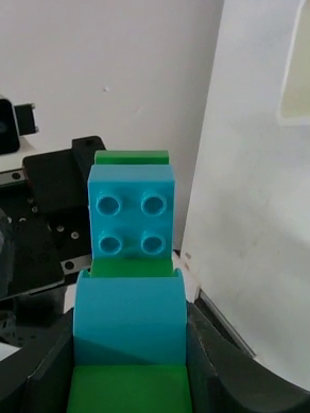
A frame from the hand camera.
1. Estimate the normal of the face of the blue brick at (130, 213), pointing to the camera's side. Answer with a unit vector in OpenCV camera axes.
(0.02, 0.18, -0.98)
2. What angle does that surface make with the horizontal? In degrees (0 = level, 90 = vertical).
80 degrees
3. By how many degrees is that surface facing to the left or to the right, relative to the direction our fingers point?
1 degree right
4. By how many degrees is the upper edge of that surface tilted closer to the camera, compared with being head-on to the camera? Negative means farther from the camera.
11
